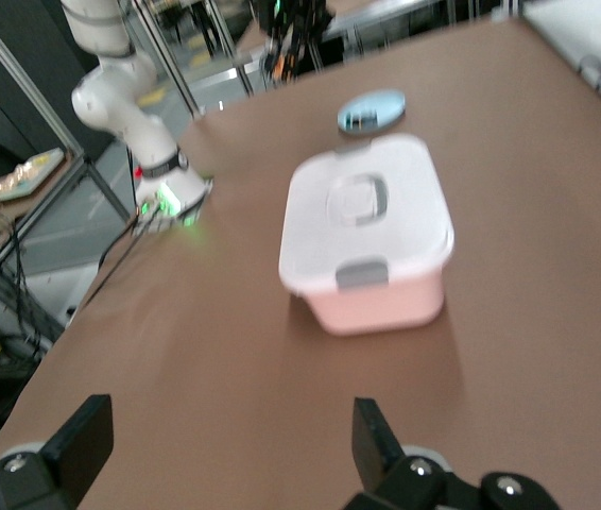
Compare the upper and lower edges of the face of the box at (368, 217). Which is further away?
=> the upper edge
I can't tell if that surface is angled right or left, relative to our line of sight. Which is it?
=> left
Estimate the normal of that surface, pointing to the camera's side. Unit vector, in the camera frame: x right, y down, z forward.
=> x=-0.32, y=-0.67, z=-0.67
